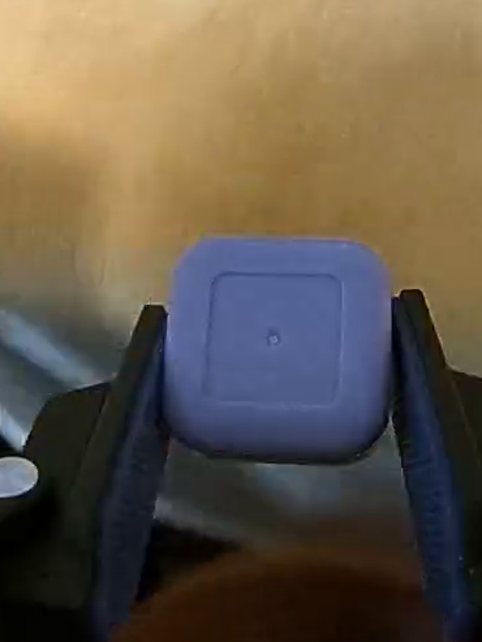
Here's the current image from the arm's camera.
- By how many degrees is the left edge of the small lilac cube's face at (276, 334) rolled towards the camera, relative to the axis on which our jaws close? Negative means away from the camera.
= -4
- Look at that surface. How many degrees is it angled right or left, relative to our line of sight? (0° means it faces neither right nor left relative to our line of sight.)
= 4 degrees left
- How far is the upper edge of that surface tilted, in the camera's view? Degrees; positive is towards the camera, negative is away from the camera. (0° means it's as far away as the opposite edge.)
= -12
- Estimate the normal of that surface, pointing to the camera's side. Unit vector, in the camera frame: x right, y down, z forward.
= (-0.12, -0.23, -0.97)
